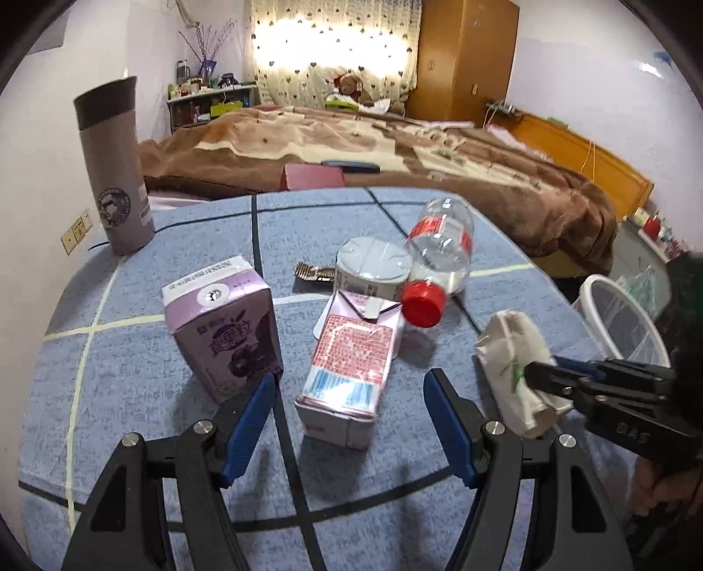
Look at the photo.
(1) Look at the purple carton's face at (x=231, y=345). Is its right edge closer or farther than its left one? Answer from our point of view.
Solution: farther
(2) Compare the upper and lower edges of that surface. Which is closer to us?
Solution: the upper edge
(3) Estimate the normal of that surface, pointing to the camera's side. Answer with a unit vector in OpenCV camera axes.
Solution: x=0.64, y=0.51, z=-0.57
